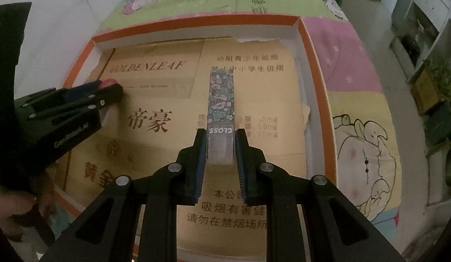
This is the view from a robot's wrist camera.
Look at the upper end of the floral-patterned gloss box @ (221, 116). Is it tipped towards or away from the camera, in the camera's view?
Away from the camera.
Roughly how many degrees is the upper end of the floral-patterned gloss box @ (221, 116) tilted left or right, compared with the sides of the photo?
Right by 1°.
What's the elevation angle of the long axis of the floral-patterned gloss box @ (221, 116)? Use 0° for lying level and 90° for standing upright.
1°.
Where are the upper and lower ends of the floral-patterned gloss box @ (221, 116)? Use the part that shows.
(221, 69) and (220, 164)
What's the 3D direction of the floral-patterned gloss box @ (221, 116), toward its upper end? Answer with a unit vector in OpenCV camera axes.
x=0.00, y=-0.95, z=0.32
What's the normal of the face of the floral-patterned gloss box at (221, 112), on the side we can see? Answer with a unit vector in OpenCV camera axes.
x=-0.05, y=-0.31, z=-0.95
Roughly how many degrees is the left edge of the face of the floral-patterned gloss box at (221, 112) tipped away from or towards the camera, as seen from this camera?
Away from the camera by 5°.
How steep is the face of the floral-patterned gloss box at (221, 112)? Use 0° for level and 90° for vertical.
3°.
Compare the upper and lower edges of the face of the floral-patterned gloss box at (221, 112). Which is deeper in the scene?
The upper edge.
